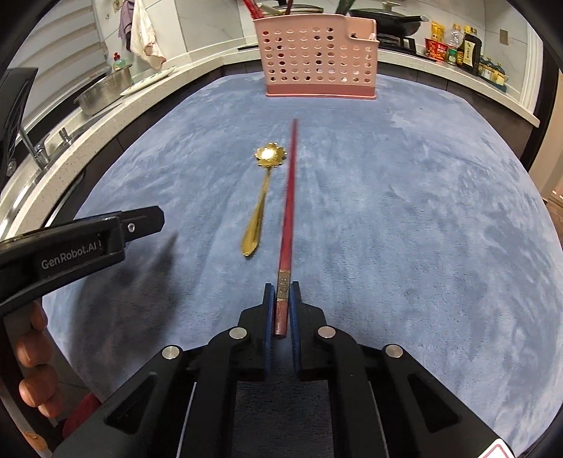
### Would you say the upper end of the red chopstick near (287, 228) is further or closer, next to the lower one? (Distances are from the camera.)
further

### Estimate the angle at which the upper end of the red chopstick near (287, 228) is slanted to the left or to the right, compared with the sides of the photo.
to the right by 4°

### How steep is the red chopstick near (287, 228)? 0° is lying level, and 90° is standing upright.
1°

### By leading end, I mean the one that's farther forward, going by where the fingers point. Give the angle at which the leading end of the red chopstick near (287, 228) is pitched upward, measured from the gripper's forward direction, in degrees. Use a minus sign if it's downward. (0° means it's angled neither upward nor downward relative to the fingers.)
41

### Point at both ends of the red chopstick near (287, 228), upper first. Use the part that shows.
(295, 118) and (279, 337)

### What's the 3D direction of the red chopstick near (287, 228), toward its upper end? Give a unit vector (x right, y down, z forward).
[0.07, -0.80, 0.59]

